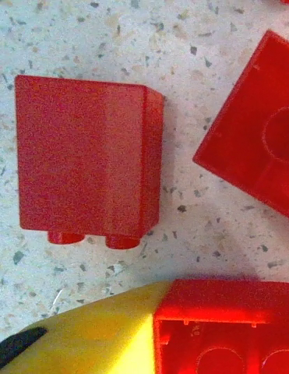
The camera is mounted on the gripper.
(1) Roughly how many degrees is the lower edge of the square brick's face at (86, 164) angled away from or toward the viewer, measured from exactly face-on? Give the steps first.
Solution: Normal (right, down, forward): [-0.32, 0.15, -0.93]
Result: 6° away
